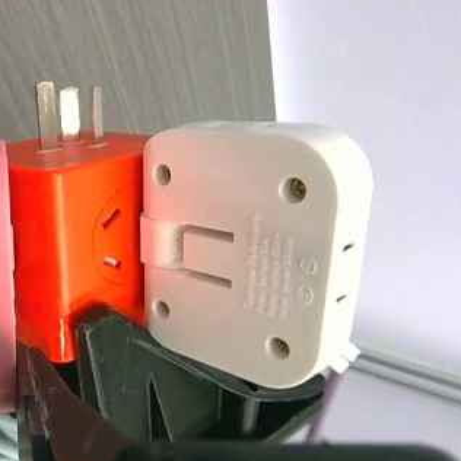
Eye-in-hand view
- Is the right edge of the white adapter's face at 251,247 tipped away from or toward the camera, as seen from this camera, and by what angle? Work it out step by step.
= Normal (right, down, forward): [-0.54, 0.21, -0.81]
Result: 32 degrees toward the camera.
